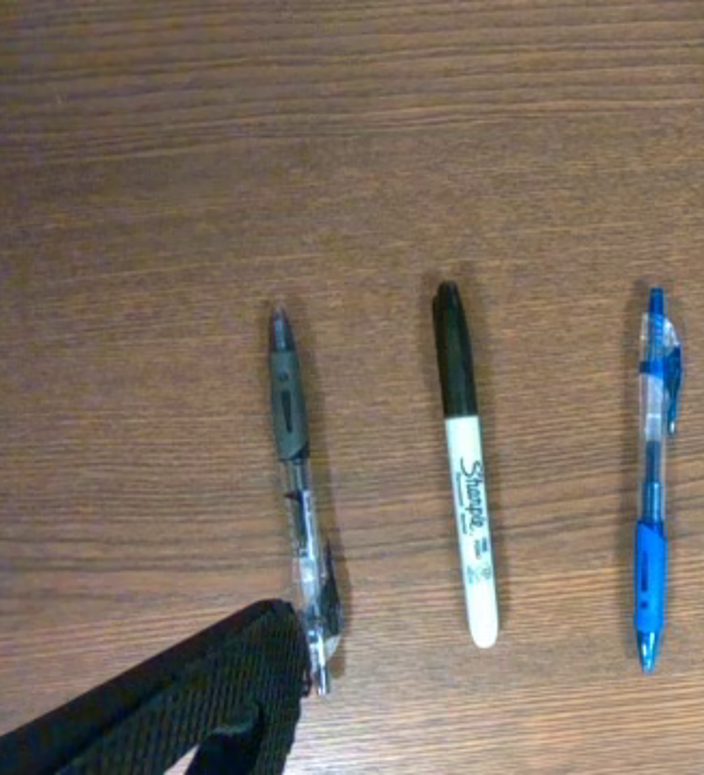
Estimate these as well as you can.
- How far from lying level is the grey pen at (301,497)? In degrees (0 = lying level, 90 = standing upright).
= 1°.
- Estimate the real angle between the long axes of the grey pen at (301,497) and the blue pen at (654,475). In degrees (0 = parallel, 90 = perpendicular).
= 12°.
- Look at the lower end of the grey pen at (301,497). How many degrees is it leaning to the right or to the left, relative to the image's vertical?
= Right by 9°.
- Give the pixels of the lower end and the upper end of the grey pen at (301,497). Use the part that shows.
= (332,691) and (273,309)
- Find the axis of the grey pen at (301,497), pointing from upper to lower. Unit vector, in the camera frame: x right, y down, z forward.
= [0.14, 0.99, -0.07]
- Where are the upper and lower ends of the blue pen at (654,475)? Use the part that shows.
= (664,289) and (644,672)
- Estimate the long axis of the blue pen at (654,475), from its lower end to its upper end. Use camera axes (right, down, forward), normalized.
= [0.07, -1.00, 0.05]
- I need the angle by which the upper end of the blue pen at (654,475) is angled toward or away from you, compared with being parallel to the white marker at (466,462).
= Away by 3°.
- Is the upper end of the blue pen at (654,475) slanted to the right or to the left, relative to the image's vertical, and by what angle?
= Right by 3°.
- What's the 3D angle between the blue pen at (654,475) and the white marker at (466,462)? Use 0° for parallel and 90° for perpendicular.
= 10°.
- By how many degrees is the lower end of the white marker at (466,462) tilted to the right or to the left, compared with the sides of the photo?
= Right by 6°.
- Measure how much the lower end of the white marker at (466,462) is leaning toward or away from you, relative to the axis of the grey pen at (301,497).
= 0°.
